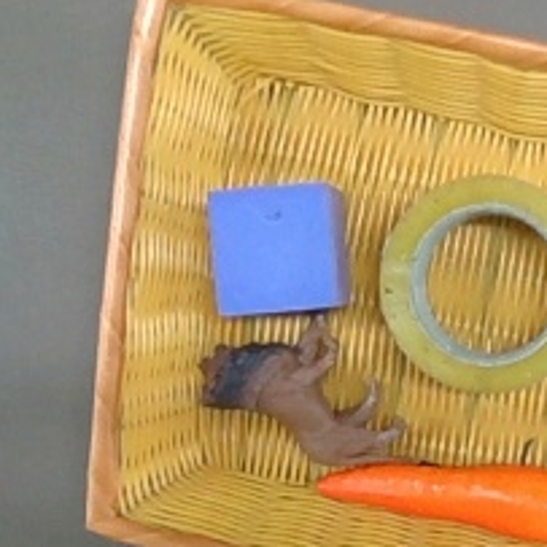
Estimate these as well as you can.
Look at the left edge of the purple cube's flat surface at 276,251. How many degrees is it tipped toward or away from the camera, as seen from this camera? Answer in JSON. {"direction": "away", "degrees": 8}
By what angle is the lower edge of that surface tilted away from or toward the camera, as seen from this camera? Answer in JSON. {"direction": "toward", "degrees": 3}
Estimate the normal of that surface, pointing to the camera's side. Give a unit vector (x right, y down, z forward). (-0.14, -0.04, -0.99)
